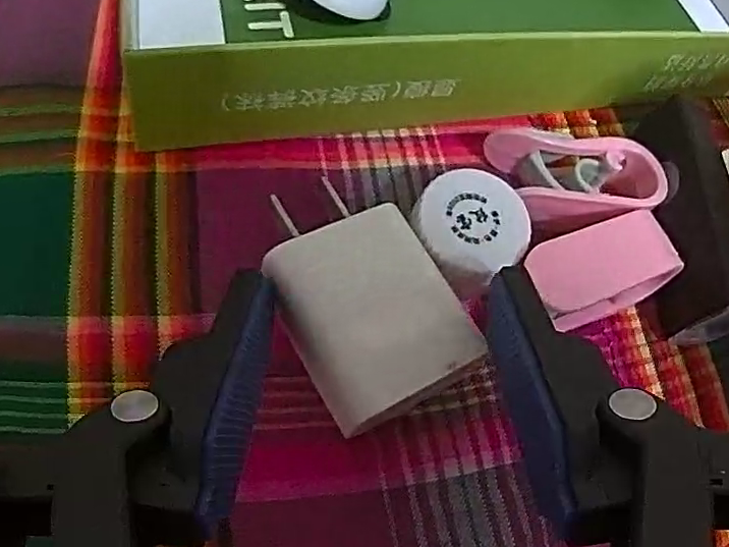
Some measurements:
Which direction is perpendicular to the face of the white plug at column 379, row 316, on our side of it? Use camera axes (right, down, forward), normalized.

[0.17, -0.42, -0.89]

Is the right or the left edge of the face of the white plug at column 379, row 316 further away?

the right edge

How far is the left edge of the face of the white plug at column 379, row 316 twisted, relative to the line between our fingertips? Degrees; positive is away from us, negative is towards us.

-10

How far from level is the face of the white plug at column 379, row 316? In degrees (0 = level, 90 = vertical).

1°

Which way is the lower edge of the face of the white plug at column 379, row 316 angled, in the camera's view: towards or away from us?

towards us

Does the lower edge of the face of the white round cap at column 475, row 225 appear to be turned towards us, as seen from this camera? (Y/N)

Y

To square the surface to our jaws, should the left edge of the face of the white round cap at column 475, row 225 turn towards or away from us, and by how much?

turn it 10° away from us

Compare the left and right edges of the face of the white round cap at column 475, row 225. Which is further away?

the right edge

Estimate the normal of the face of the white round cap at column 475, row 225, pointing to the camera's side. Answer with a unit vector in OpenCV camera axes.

[0.18, -0.39, -0.90]

